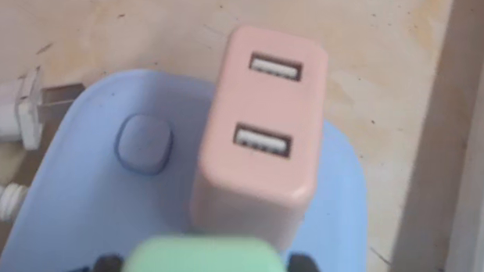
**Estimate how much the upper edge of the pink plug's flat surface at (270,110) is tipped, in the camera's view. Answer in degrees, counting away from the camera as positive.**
27

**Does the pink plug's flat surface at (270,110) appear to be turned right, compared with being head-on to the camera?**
Yes

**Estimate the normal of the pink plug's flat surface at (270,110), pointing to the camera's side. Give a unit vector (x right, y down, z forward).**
(0.09, -0.41, -0.91)

